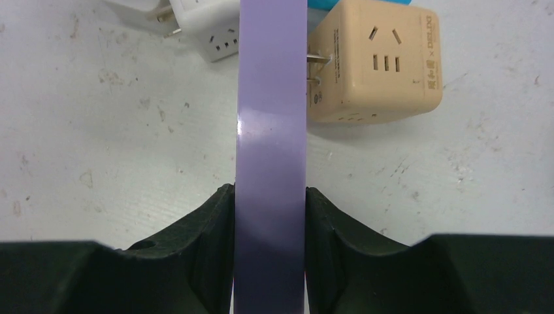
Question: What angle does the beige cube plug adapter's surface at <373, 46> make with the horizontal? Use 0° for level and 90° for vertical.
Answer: 7°

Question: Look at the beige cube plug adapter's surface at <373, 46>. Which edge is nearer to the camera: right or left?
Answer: left

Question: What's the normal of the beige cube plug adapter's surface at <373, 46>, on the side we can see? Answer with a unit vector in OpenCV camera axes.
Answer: (0.07, 0.00, -1.00)

